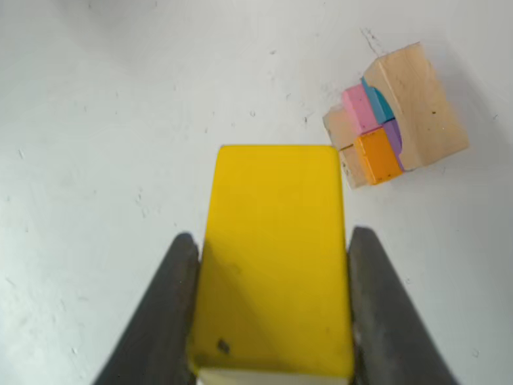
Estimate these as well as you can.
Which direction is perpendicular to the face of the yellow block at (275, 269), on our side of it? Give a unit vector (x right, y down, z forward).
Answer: (-0.10, -0.46, -0.88)
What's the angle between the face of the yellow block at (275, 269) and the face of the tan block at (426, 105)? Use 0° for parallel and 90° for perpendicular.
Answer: 33°
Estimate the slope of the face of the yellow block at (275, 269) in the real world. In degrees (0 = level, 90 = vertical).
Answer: 28°
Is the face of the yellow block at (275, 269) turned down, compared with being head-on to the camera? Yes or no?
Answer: no
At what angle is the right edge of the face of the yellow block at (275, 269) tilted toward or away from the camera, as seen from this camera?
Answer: toward by 4°
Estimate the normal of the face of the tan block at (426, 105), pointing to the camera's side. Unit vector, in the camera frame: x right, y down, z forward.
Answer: (0.19, 0.02, -0.98)
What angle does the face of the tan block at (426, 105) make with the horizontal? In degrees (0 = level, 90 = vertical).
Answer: 6°
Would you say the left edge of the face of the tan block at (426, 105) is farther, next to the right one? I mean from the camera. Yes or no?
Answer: no
